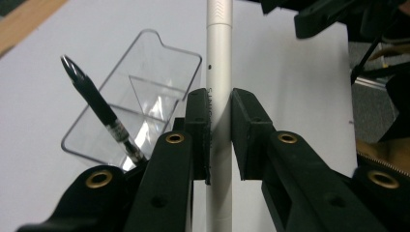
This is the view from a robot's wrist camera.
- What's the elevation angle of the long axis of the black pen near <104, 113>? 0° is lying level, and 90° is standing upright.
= 61°
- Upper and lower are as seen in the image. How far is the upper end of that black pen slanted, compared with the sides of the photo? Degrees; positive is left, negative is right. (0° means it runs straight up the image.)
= 36
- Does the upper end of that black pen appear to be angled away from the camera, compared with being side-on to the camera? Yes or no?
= No
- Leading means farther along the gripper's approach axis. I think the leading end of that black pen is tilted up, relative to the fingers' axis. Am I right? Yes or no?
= No
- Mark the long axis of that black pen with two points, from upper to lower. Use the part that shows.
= <62, 56> and <141, 163>
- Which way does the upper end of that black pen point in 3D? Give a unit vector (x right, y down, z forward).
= (-0.29, -0.76, -0.58)
